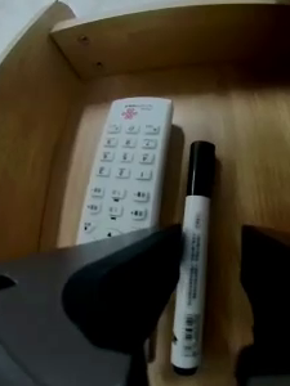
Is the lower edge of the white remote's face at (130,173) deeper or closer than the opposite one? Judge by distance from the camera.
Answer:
Closer
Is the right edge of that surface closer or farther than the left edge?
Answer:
Closer
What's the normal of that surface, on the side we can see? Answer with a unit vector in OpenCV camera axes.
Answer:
[-0.27, -0.19, -0.94]
